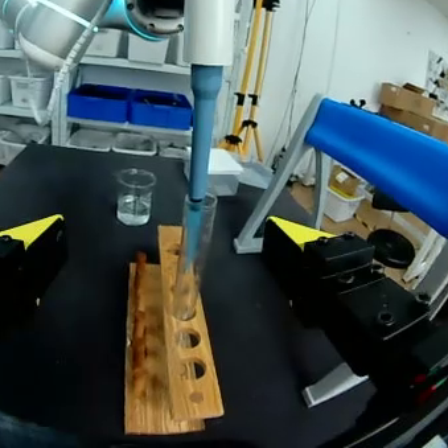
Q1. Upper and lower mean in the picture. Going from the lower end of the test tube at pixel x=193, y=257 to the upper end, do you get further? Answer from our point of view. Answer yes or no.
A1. no

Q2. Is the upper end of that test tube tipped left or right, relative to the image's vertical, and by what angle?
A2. right by 11°

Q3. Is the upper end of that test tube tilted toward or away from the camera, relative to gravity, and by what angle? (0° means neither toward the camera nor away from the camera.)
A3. toward the camera by 3°

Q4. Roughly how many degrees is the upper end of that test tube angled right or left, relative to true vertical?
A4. left by 2°

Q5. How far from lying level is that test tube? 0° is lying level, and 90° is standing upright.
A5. 86°

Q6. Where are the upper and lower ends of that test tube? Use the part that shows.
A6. x=204, y=193 and x=180, y=319

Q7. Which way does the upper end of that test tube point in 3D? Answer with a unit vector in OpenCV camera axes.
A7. (0.17, -0.79, -0.59)

